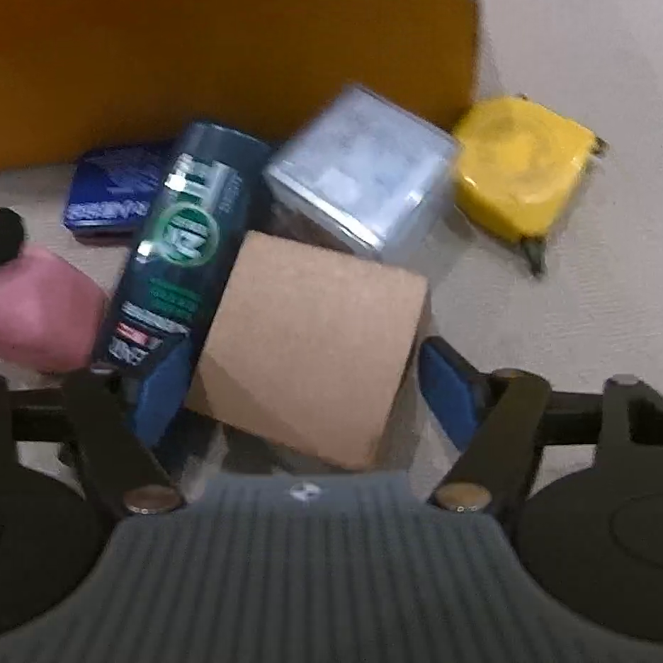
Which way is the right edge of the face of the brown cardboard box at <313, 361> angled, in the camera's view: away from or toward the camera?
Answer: Toward the camera
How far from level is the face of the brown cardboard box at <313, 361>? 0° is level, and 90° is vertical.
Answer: 6 deg
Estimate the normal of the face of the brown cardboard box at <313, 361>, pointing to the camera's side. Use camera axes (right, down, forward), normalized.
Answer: x=-0.17, y=-0.16, z=-0.97
